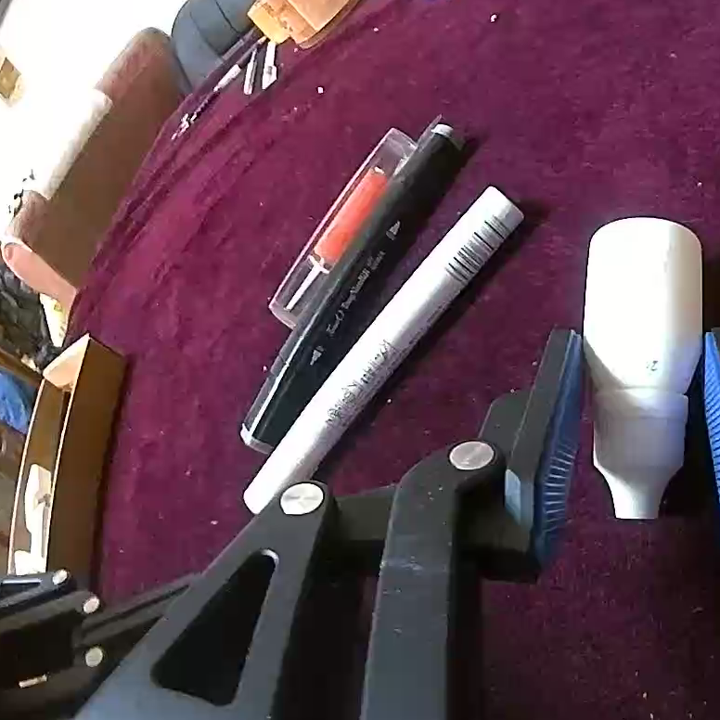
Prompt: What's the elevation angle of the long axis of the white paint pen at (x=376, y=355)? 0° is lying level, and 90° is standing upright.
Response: 2 deg.

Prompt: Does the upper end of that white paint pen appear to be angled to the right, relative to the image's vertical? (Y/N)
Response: Y

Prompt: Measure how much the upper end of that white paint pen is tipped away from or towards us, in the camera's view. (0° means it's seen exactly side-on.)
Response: 22 deg towards us.

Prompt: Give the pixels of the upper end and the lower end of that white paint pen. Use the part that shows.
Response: (x=509, y=200) and (x=252, y=512)

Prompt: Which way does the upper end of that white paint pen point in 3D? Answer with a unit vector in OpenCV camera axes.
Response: (0.61, -0.71, -0.35)

